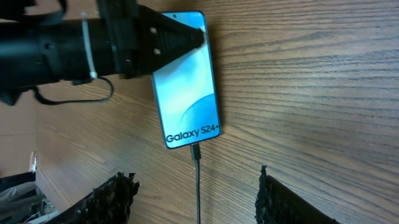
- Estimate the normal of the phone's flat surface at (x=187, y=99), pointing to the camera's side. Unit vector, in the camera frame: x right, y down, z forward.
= [0.38, 0.13, -0.91]
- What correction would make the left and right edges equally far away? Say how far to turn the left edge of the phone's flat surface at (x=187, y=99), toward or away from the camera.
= Turn it away from the camera by 19°
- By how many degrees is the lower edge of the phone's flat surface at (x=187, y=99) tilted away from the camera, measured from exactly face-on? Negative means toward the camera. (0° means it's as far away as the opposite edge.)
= 4
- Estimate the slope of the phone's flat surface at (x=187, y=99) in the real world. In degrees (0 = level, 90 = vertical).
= 57°
